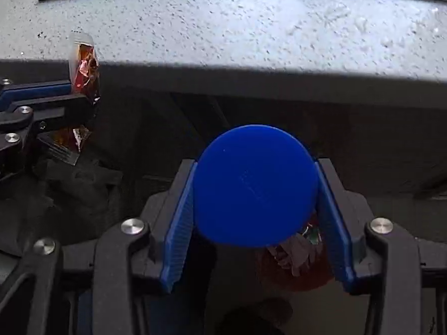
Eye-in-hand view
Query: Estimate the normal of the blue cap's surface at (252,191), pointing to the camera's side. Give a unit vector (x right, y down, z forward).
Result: x=-0.14, y=-0.02, z=-0.99
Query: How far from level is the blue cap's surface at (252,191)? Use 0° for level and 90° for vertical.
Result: 12°
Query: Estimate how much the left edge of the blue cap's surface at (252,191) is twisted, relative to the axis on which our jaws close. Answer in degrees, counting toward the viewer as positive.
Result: -2
